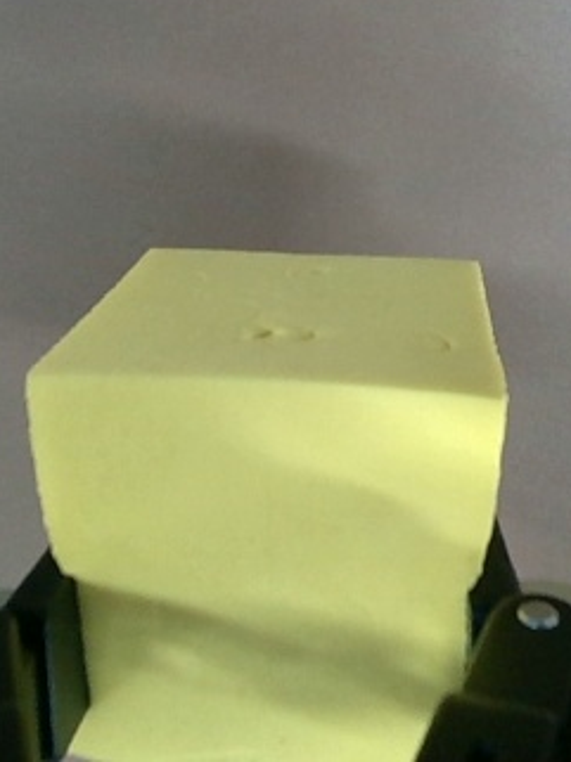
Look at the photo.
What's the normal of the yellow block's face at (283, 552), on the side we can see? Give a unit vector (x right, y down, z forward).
[-0.15, 0.43, -0.89]
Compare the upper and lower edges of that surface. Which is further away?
lower
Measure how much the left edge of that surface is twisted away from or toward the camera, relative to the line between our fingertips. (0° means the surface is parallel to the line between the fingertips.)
away by 6 degrees
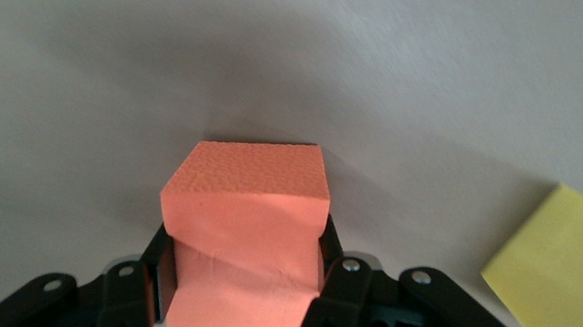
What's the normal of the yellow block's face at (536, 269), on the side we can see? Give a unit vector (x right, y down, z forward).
[-0.81, -0.55, -0.20]
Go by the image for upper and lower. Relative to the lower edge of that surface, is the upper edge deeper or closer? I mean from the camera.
deeper
